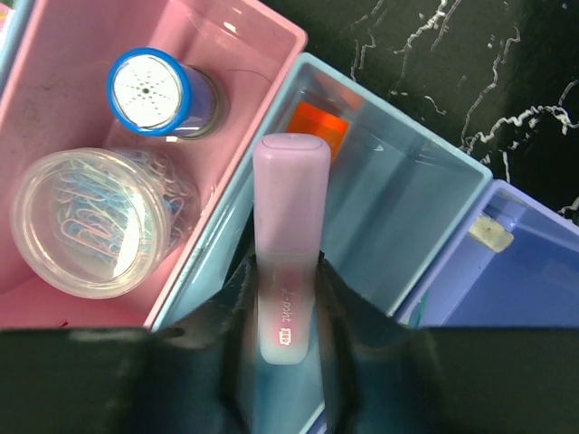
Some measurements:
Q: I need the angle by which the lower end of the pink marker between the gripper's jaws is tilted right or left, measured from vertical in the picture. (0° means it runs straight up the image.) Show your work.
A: Ends: lower (282, 364); upper (294, 133)
Result: left by 3 degrees
